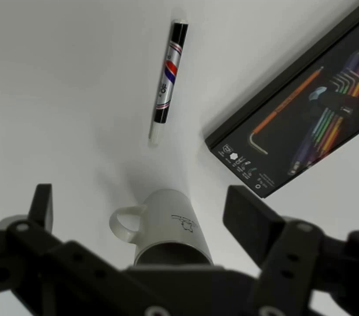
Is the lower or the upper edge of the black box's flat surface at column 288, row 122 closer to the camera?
Upper.
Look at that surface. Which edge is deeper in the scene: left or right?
Right.
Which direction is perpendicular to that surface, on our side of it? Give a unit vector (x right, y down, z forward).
(0.07, 0.37, -0.93)
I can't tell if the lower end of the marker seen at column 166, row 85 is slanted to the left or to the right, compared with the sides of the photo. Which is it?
Left.
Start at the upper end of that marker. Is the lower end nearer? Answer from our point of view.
No.
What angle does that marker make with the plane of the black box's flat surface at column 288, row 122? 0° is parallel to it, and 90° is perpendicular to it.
1 degree.
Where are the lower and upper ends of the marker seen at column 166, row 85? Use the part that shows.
column 154, row 144 and column 180, row 20
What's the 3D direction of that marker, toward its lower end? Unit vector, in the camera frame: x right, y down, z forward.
(-0.22, 0.90, 0.37)
